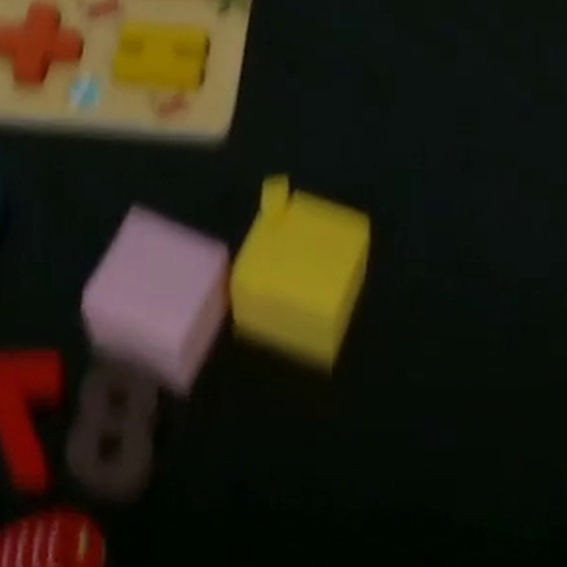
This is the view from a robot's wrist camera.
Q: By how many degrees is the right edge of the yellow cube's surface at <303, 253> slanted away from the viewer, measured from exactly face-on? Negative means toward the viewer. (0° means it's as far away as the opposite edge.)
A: 3
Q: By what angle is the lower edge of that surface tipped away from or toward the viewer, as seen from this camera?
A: toward by 26 degrees
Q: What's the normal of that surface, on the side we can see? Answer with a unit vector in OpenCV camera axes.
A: (0.04, -0.42, -0.91)
